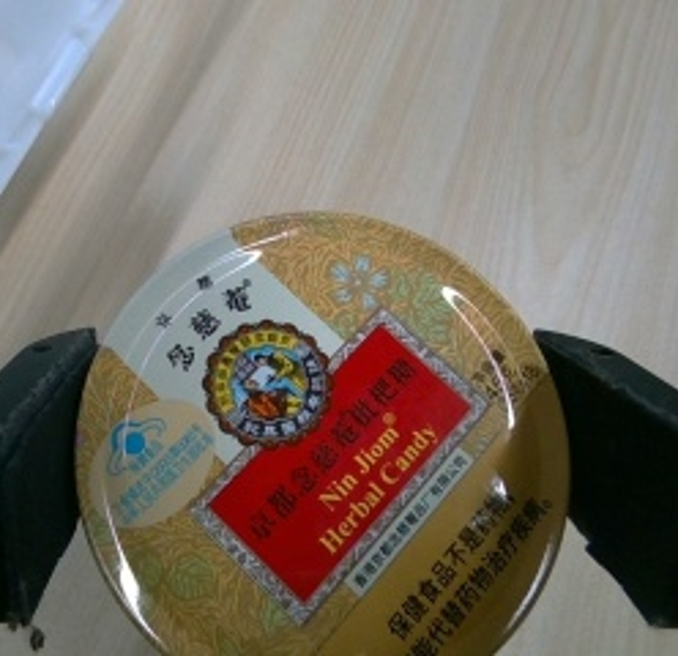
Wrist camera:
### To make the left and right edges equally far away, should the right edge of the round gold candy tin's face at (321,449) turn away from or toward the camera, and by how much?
Turn it 7° toward the camera

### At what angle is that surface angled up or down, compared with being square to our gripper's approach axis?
30° up

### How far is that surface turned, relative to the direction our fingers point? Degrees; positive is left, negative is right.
-1

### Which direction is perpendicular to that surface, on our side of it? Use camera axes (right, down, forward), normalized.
(0.15, -0.22, -0.96)

